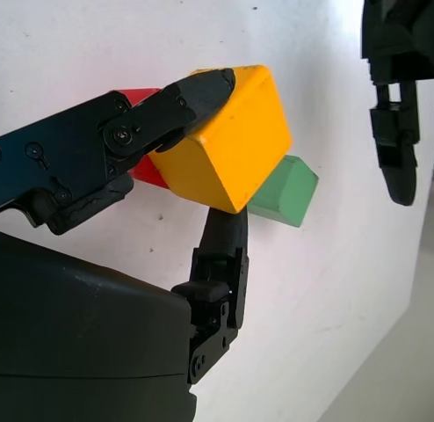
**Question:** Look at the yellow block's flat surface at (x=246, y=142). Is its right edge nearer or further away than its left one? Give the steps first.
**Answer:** Normal (right, down, forward): x=0.72, y=0.21, z=-0.67
Result: Further away.

